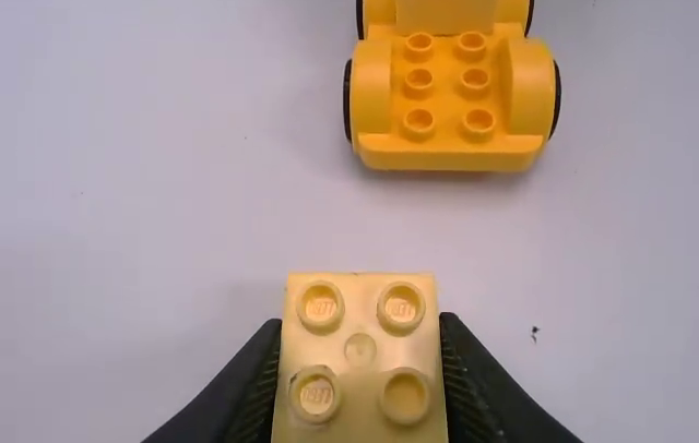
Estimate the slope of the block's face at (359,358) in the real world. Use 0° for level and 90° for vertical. 3 degrees
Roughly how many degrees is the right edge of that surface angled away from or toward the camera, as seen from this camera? 2 degrees toward
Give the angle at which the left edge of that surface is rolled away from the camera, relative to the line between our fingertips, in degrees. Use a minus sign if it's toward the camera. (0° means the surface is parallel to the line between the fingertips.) 2
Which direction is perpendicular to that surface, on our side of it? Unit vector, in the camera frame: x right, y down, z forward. [-0.06, -0.41, -0.91]
